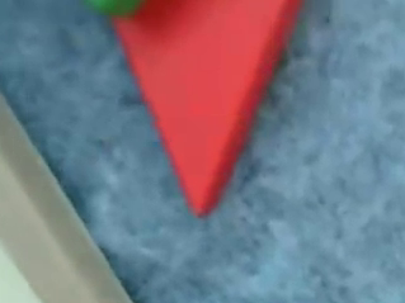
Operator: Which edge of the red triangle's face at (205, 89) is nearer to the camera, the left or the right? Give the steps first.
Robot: Normal (right, down, forward): (-0.34, 0.15, -0.93)
Result: the right edge
